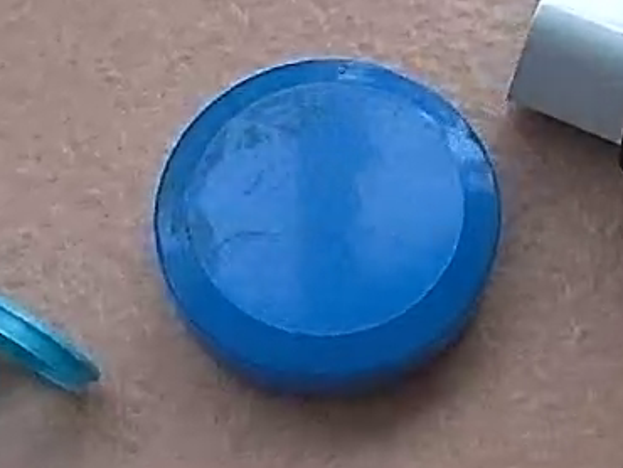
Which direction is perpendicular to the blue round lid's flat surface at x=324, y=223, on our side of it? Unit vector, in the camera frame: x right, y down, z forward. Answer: [-0.06, -0.37, -0.93]
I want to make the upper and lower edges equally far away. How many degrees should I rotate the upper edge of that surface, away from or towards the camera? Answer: turn it towards the camera by 22 deg
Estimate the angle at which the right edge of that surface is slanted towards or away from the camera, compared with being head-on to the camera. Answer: towards by 3 deg
